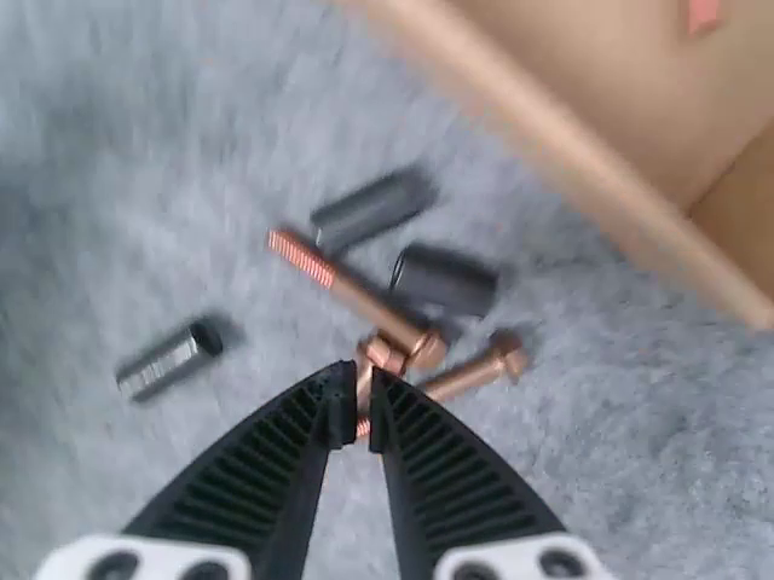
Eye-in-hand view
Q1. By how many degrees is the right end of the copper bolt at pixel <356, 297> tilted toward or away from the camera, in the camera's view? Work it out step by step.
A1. Ends: right <440, 362>; left <270, 230>
Axis, left to right (right, down, forward): (0.78, 0.62, 0.09)
Result: Away by 3 degrees

